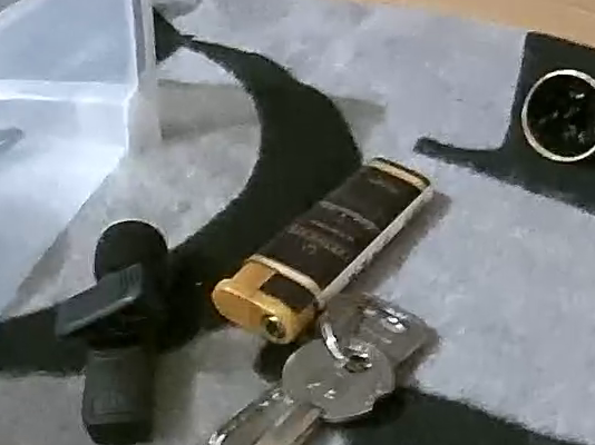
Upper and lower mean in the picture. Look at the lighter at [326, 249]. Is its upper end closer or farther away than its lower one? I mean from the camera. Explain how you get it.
Ends: upper [412, 161]; lower [240, 338]
Axis, lower to upper (right, down, forward): [0.53, -0.50, 0.68]
Result: Farther away.
